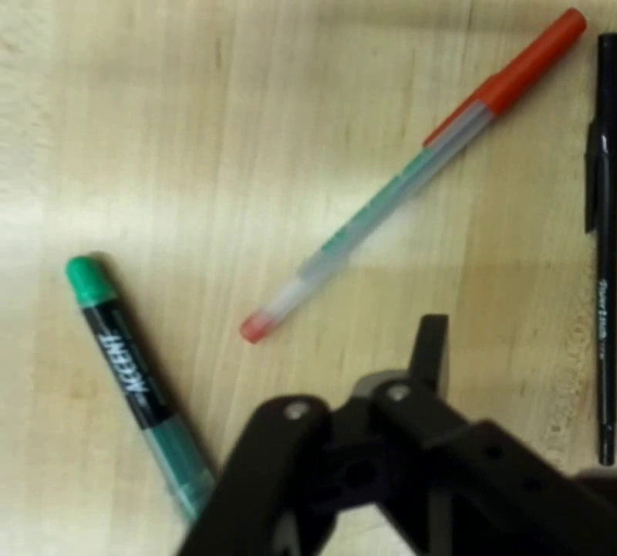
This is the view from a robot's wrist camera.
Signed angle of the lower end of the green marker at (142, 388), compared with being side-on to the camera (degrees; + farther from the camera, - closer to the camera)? 8
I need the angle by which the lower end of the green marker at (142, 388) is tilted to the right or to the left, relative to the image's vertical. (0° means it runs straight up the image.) 28° to the right
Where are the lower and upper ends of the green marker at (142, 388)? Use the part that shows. (209, 514) and (73, 257)
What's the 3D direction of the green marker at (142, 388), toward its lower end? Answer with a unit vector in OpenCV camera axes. x=0.39, y=0.92, z=0.07
